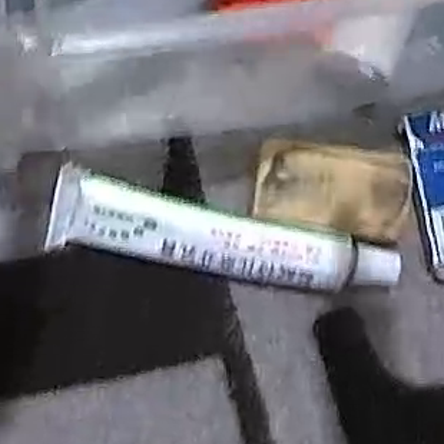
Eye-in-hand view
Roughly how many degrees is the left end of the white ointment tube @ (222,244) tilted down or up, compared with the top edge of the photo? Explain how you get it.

Ends: left (49,195); right (399,276)
Result: up by 13°

